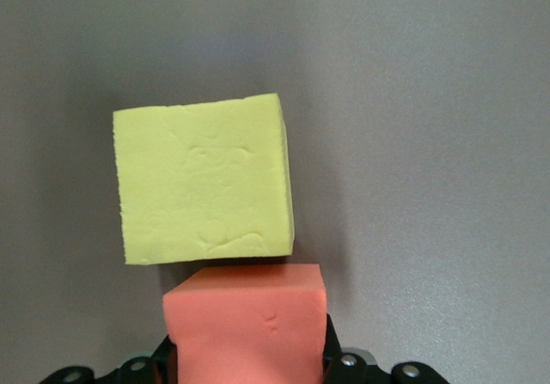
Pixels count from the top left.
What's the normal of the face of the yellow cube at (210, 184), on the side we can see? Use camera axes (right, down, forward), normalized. x=-0.06, y=-0.04, z=-1.00
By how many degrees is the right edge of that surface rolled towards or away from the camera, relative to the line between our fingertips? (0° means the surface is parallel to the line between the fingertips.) towards by 3°
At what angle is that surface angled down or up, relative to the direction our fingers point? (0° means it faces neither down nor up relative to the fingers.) up by 6°
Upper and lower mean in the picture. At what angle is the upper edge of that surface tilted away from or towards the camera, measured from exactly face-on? away by 3°
